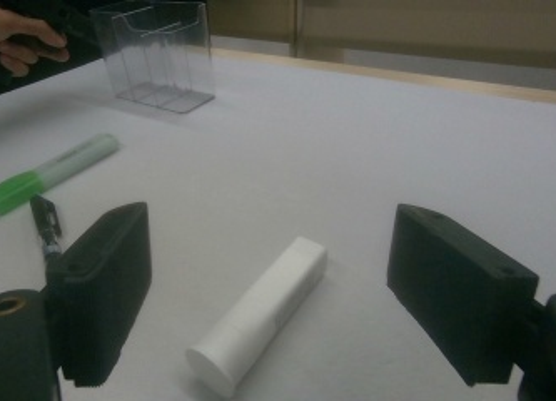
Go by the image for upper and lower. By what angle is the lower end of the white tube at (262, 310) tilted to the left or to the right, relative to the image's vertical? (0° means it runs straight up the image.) 39 deg to the left
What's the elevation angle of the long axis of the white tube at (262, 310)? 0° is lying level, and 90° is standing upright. 2 deg
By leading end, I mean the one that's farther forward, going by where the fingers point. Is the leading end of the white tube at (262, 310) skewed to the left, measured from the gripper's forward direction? no
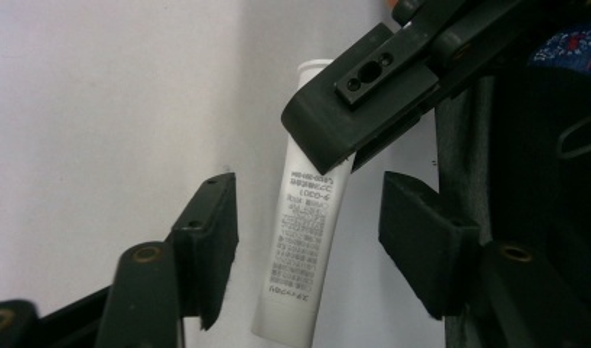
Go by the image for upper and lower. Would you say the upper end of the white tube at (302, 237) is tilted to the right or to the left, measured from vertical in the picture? to the right
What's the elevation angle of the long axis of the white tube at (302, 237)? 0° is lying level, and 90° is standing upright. 11 deg
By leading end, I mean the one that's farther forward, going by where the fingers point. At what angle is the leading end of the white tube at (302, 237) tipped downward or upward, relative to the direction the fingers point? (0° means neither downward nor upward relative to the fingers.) 71 deg upward
